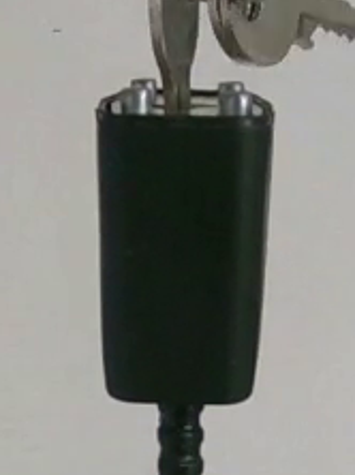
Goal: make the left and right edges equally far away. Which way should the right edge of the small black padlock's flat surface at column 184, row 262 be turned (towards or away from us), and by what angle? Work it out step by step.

Normal (right, down, forward): [-0.09, 0.20, -0.98]
Result: Turn it 5° away from us

